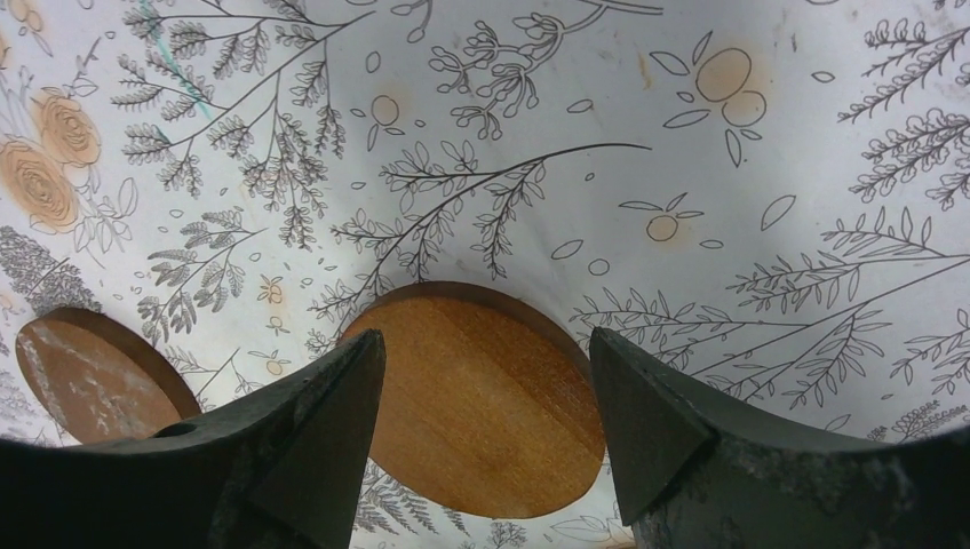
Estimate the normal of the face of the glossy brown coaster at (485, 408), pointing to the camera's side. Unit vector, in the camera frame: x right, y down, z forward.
x=-0.30, y=0.47, z=-0.83

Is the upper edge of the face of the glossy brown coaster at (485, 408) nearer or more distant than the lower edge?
Nearer.

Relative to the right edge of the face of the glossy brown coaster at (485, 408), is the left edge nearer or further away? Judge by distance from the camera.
Further away.

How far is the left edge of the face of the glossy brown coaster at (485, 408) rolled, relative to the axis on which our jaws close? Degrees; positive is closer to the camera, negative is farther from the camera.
-17

